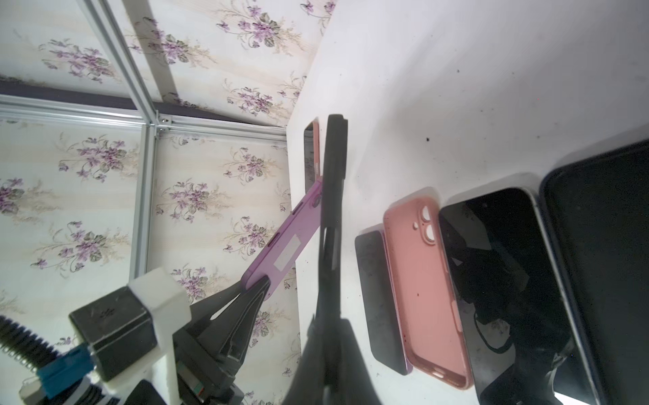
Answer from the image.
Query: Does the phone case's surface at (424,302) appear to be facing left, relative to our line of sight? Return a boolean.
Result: True
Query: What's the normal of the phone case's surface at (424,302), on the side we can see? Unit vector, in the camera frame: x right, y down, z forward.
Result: [-0.93, 0.02, -0.37]
